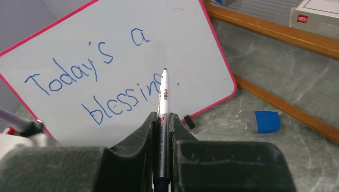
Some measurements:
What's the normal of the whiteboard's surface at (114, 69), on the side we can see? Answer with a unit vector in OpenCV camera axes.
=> x=0.06, y=0.27, z=-0.96
